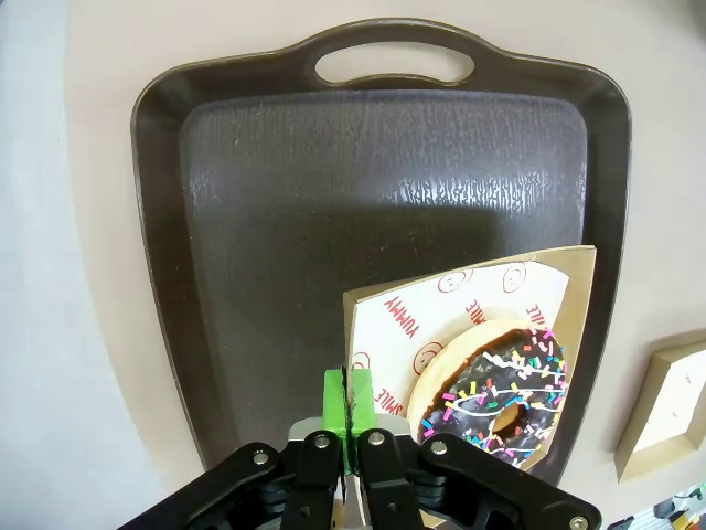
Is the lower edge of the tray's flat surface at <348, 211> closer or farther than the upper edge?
Farther
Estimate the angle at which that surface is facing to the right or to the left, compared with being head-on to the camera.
0°
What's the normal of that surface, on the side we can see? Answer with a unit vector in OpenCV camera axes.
(0.02, 0.29, -0.96)
